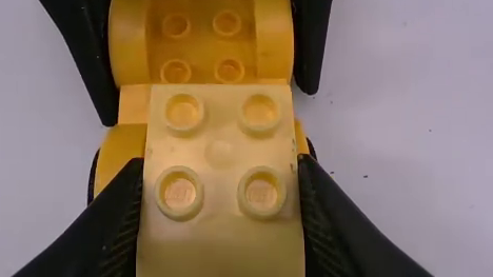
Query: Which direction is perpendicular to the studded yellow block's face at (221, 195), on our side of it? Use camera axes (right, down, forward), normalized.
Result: x=0.04, y=-0.22, z=-0.97
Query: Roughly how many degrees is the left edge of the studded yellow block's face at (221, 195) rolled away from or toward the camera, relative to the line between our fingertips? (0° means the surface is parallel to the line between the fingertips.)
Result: away by 1°
